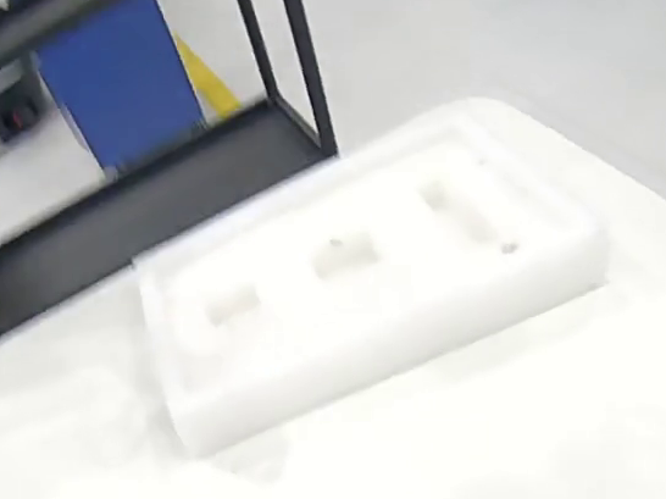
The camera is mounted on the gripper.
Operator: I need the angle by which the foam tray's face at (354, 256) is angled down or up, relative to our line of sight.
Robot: 54 degrees up
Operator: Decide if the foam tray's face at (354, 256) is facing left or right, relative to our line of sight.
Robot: left
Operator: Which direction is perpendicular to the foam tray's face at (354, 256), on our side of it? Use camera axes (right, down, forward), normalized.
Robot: [-0.24, -0.79, -0.56]
